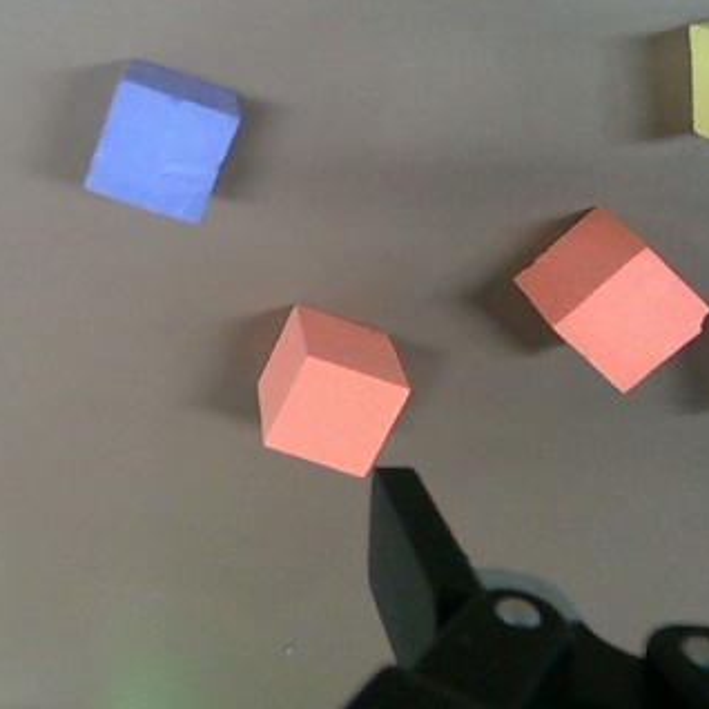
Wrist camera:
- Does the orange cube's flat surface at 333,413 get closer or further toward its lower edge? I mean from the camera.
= Further
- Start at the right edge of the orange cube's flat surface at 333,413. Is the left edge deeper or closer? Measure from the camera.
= Closer
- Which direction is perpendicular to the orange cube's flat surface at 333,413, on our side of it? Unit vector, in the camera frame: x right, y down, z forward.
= x=0.15, y=0.47, z=-0.87
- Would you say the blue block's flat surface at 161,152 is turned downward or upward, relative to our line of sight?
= Down
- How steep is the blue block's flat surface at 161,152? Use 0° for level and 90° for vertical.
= 0 degrees
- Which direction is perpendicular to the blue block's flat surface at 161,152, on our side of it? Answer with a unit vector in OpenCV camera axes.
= x=0.18, y=0.48, z=-0.86
